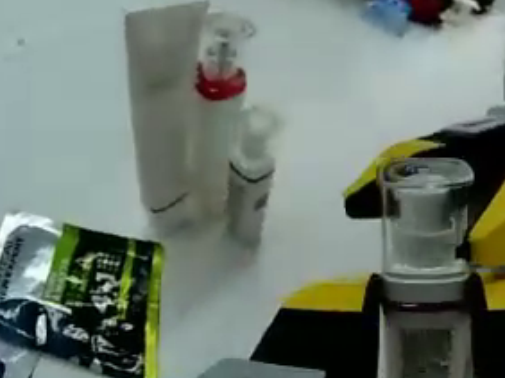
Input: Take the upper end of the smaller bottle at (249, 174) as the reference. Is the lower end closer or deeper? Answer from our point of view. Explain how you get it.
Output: Ends: lower (241, 242); upper (261, 107)
Axis, upper to lower (right, down, forward): (-0.13, 0.75, 0.65)
Result: deeper
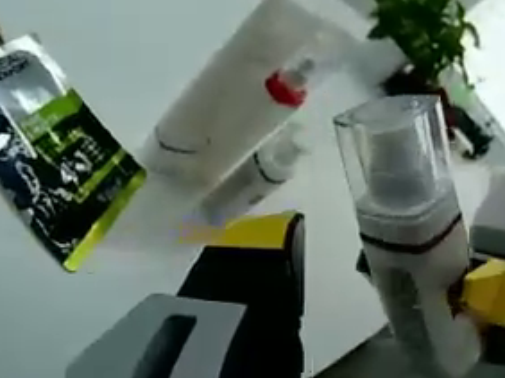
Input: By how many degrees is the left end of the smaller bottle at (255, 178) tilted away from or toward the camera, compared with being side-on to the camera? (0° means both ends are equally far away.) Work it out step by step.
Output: Ends: left (206, 222); right (306, 133)
Axis, right to left (right, down, forward): (-0.62, 0.55, 0.55)
Result: away by 33°
